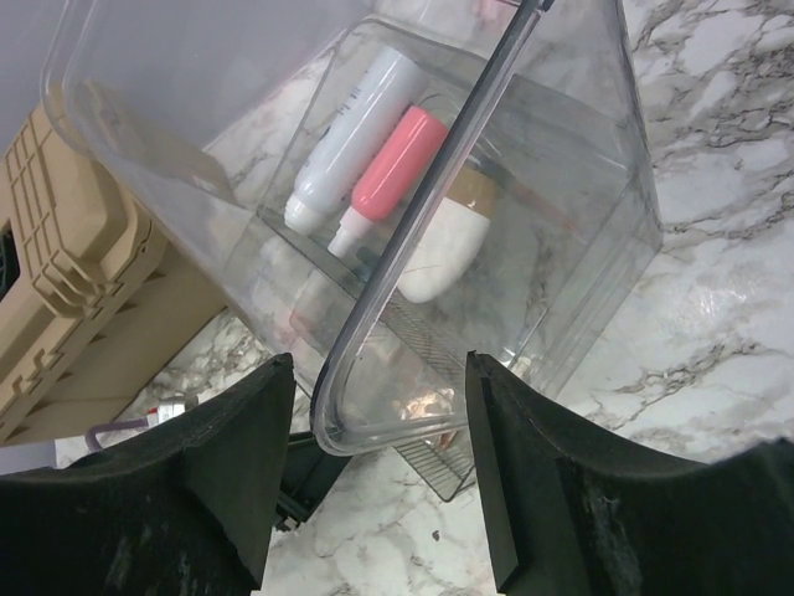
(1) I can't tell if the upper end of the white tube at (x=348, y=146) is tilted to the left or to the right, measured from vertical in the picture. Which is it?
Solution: To the right
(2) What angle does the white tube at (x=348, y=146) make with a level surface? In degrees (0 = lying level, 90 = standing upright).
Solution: 1 degree
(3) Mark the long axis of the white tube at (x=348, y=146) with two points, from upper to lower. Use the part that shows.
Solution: (x=408, y=58) and (x=292, y=229)
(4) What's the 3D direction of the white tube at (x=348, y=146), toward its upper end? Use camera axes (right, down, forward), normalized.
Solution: [0.59, -0.78, -0.20]
